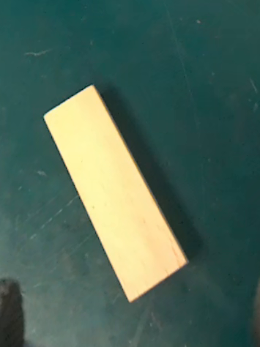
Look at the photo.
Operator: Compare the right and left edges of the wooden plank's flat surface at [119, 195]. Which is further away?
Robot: Left
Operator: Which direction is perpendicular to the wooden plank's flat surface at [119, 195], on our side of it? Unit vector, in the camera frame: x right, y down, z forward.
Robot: (-0.14, -0.16, -0.98)
